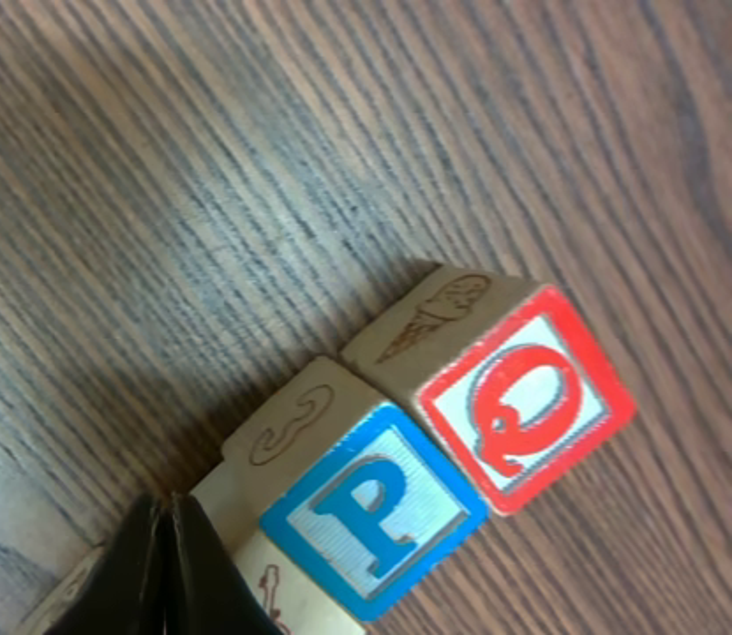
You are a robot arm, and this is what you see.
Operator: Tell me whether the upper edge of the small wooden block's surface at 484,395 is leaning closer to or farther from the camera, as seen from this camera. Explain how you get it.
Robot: Normal (right, down, forward): [0.40, 0.18, -0.90]
Result: closer
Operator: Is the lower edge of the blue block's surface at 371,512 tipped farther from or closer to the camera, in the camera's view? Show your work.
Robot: Normal (right, down, forward): [0.41, 0.19, -0.89]
Result: farther
